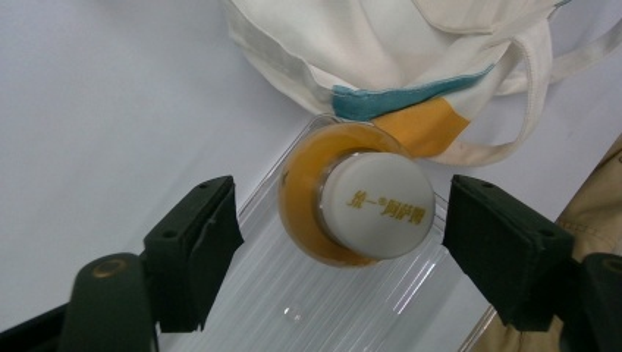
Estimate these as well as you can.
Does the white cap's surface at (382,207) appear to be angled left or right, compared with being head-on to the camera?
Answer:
Right.
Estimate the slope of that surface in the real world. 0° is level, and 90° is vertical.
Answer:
2°.
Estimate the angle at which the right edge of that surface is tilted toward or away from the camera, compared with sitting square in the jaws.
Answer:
Away by 7°.
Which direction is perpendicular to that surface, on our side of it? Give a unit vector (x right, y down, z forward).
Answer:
x=0.12, y=0.02, z=-0.99
